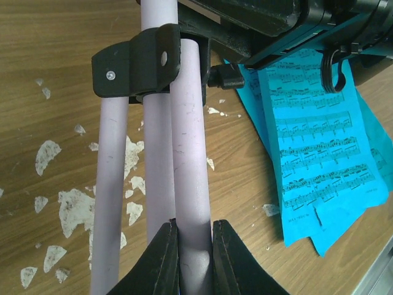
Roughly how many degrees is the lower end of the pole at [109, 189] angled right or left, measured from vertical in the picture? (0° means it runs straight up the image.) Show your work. Ends: lower [105, 294]; upper [114, 95]
Result: 3° left
